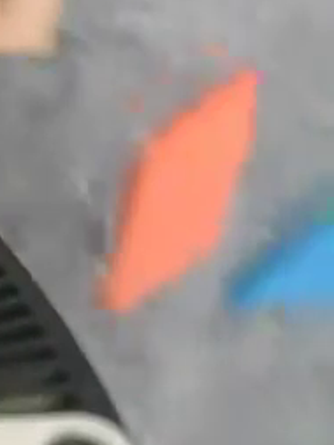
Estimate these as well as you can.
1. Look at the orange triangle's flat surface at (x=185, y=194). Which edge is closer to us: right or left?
the left edge
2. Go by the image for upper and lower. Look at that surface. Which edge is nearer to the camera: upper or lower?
the upper edge
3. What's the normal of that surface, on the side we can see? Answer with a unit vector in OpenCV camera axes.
(0.71, 0.47, -0.53)
